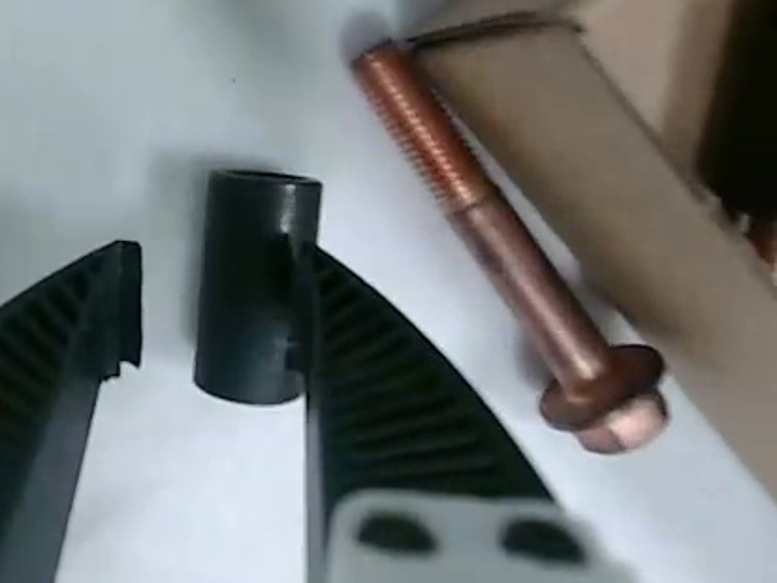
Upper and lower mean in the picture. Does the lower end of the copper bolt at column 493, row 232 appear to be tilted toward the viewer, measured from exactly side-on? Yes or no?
no
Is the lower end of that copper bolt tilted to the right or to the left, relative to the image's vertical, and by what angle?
right by 34 degrees
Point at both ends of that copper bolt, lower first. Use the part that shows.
column 637, row 444 and column 368, row 47
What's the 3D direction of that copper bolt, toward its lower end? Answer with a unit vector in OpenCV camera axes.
x=0.53, y=0.82, z=0.21
